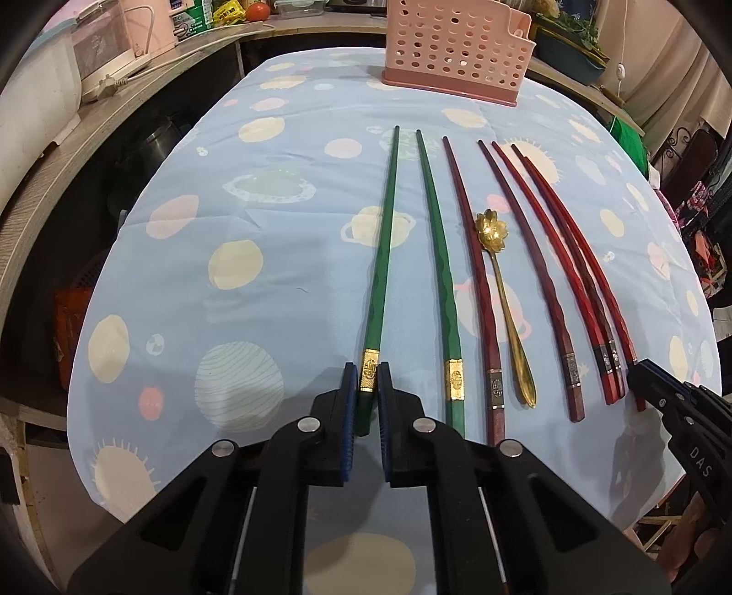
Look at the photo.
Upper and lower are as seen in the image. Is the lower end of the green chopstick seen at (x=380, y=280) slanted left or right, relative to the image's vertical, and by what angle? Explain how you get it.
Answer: Ends: lower (x=360, y=436); upper (x=396, y=125)
Result: 7 degrees left
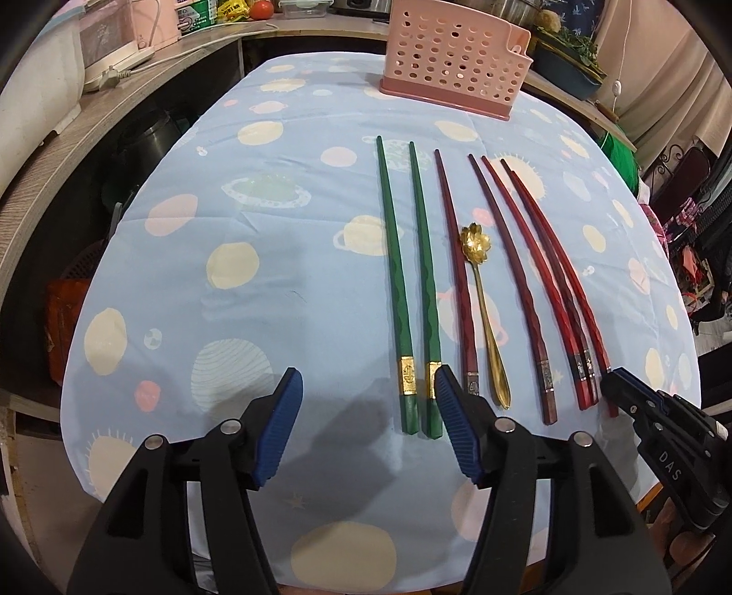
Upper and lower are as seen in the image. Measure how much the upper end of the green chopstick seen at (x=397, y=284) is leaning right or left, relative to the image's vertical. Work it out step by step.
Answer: Ends: upper (x=378, y=136); lower (x=410, y=434)
Result: 6 degrees left
